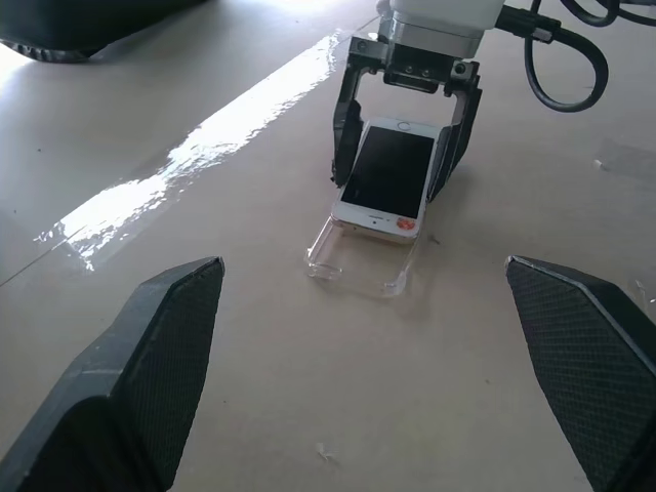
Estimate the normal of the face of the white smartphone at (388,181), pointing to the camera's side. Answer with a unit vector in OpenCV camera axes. x=-0.05, y=-0.60, z=-0.80
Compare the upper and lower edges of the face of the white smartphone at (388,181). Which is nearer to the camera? Lower
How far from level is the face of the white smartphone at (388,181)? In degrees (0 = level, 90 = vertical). 7 degrees
